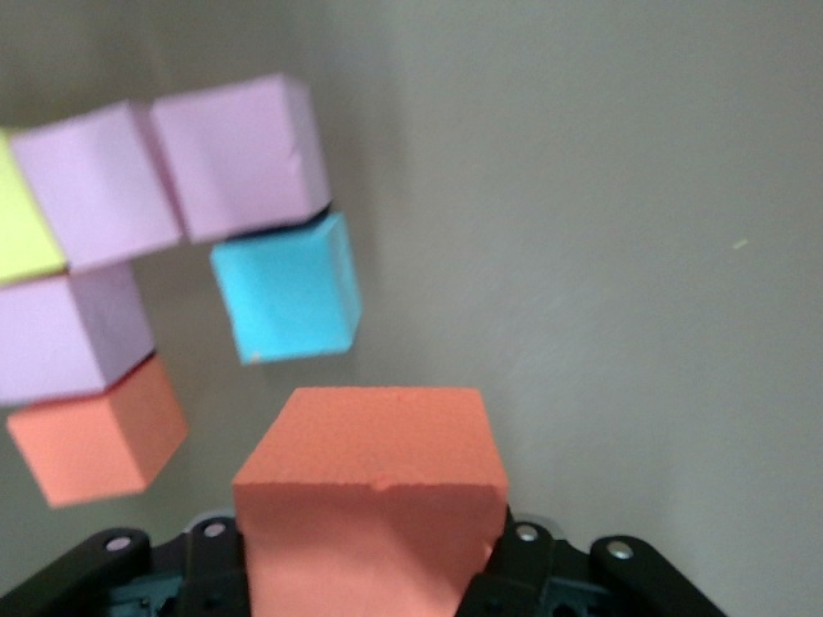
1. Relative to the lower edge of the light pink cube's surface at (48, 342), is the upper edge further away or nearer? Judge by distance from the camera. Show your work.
Normal (right, down, forward): (0.04, 0.35, -0.94)
Result: Nearer.
